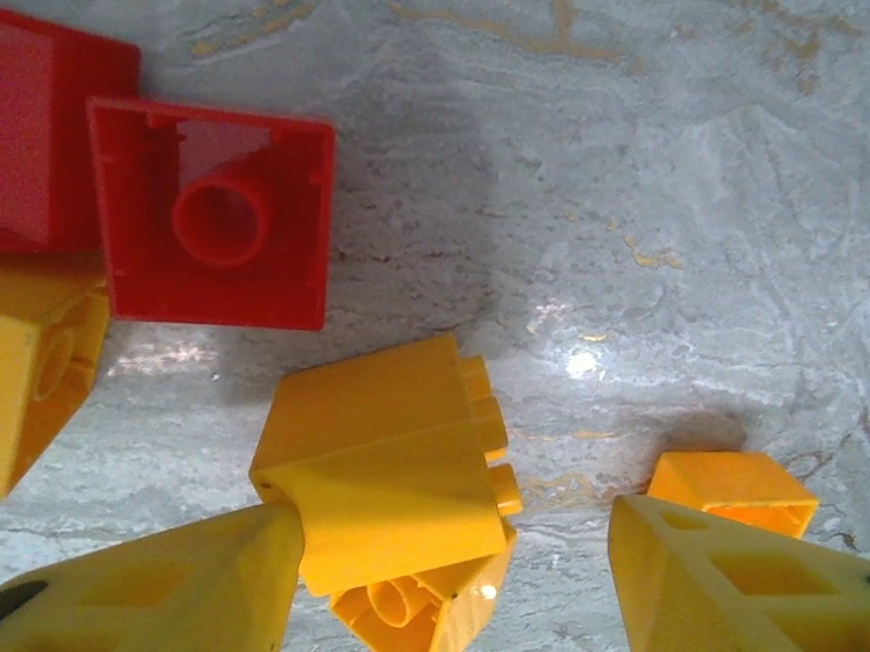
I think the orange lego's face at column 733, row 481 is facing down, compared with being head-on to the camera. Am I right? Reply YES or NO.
NO

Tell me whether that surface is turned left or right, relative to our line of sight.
Right

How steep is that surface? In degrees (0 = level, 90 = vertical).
89 deg

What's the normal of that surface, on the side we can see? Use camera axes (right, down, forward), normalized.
(0.10, -0.92, -0.38)

